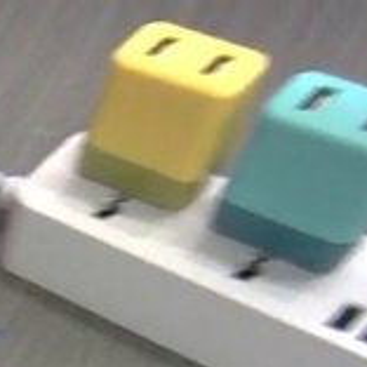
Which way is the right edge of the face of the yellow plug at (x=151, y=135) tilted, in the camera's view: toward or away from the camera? Toward
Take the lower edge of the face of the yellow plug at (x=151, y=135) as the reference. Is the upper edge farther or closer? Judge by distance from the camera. Closer
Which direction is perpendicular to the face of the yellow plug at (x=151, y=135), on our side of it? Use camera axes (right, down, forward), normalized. x=-0.42, y=0.46, z=-0.78
